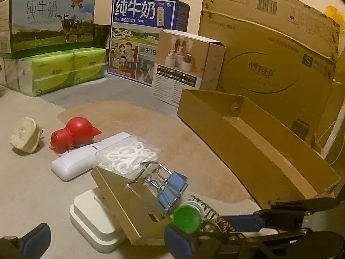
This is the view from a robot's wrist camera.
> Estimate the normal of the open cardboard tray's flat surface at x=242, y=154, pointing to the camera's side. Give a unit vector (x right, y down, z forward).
(-0.86, 0.07, -0.51)
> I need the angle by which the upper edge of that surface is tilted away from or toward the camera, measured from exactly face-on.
toward by 7 deg
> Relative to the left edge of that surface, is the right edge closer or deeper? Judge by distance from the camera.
closer
